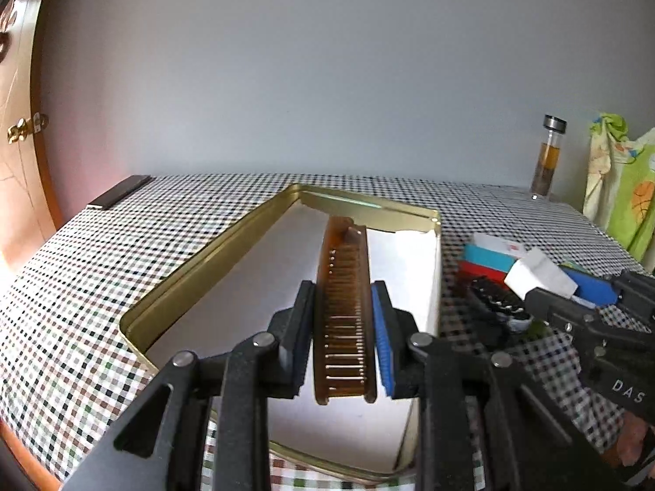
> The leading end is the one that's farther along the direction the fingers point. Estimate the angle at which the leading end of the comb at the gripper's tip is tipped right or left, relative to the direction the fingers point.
2° right
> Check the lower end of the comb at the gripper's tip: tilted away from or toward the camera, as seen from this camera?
Toward
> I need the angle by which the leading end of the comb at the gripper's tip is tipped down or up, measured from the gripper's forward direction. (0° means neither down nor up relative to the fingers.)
29° up
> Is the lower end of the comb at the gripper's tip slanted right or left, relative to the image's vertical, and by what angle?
1° left
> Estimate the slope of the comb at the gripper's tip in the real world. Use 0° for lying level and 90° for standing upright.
15°
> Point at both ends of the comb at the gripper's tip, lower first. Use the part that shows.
341,405 and 345,216
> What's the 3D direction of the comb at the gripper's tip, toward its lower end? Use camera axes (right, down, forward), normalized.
(-0.06, 0.76, -0.65)
